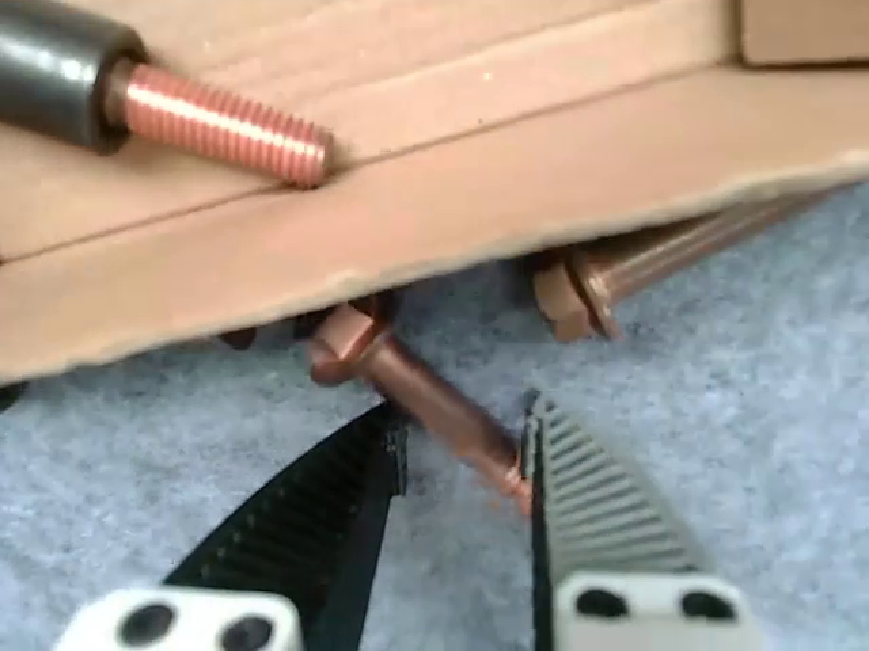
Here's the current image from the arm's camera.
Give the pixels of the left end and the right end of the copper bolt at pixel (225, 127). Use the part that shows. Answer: (106, 86) and (330, 164)
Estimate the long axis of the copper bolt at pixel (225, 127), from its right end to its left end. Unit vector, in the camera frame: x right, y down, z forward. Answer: x=-0.95, y=-0.31, z=-0.11
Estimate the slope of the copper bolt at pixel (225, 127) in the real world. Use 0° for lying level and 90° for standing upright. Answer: 0 deg
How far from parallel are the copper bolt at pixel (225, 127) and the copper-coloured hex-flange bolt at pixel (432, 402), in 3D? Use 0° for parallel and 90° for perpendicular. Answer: 22 deg
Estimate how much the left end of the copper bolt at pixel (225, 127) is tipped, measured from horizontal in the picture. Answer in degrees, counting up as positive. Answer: 19
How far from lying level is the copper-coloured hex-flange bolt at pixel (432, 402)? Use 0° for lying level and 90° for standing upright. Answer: 3 deg
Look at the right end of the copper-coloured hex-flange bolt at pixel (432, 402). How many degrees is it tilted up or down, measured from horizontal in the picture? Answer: down by 38 deg
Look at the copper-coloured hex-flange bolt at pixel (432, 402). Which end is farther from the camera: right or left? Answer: right
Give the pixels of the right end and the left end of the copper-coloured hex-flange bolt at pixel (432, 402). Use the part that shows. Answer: (544, 489) and (325, 319)
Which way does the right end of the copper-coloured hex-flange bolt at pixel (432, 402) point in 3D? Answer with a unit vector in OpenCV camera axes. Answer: x=0.75, y=0.62, z=0.23
